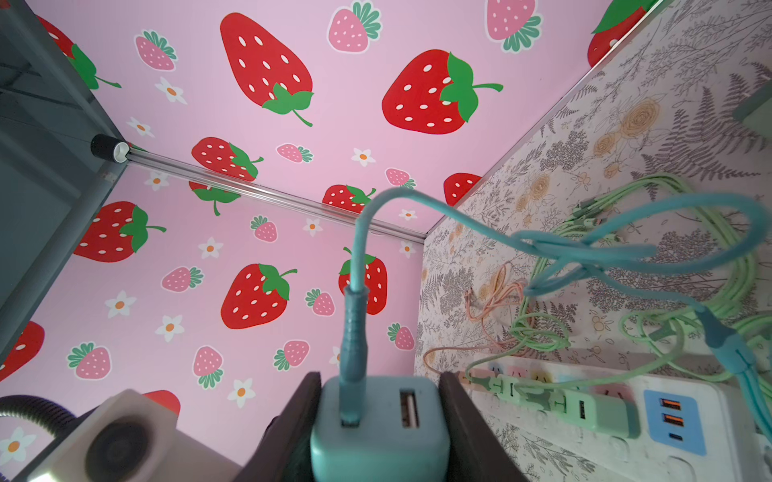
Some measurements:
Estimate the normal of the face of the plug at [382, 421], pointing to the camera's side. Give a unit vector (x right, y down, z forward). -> [0.03, -0.91, -0.41]
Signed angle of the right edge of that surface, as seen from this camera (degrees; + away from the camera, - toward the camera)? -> 1
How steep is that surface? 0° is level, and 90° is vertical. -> 74 degrees.
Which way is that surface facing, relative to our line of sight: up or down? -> Up.
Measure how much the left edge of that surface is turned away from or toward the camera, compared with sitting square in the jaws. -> 1 degree toward the camera.
